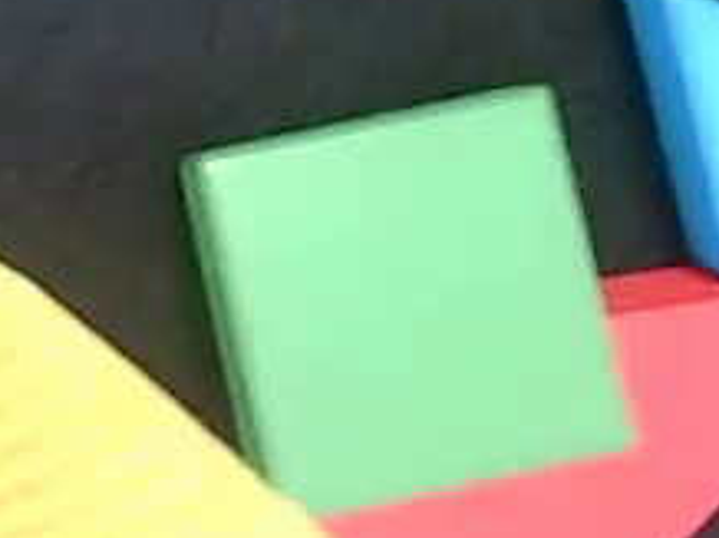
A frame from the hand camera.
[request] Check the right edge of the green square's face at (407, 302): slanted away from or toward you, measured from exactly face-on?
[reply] away from me
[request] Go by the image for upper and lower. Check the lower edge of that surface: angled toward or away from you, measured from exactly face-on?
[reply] away from me
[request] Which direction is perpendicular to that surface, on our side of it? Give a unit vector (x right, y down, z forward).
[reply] x=0.38, y=0.16, z=-0.91
